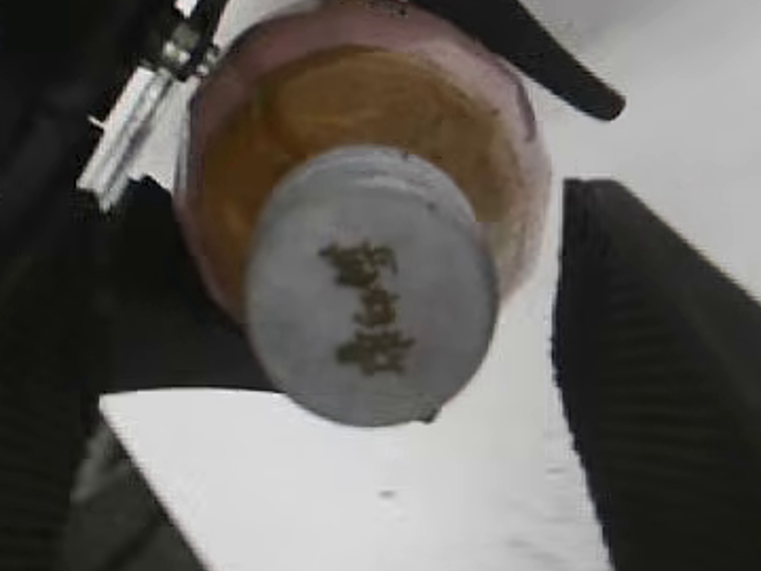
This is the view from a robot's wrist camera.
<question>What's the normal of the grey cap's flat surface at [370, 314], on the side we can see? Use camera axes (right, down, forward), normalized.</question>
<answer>[0.02, 0.28, -0.96]</answer>
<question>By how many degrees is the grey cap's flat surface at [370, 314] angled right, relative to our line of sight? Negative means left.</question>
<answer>1</answer>
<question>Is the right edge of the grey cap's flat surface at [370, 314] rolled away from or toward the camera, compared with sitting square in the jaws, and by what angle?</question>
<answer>2° toward.</answer>
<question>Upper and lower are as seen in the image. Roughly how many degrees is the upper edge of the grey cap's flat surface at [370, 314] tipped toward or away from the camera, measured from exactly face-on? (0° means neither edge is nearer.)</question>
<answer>18° toward.</answer>
